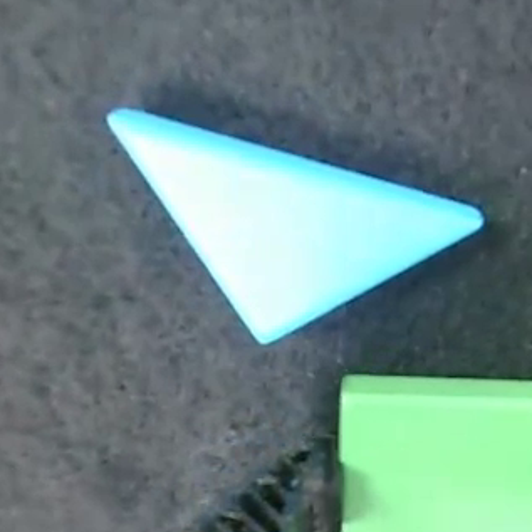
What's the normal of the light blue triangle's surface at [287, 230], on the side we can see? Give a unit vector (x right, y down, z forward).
x=-0.13, y=0.25, z=-0.96
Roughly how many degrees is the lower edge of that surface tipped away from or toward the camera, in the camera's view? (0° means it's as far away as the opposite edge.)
12° away from the camera
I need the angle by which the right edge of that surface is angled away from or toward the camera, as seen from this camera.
6° toward the camera
